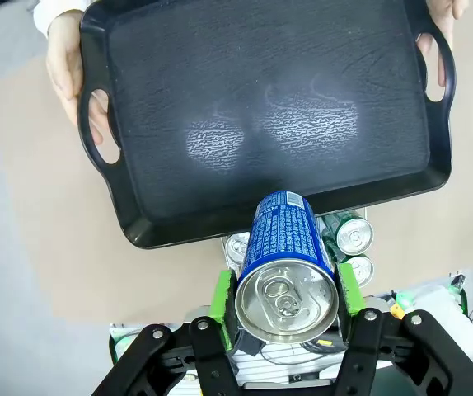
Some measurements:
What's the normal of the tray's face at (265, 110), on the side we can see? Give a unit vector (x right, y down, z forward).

(-0.07, 0.31, -0.95)

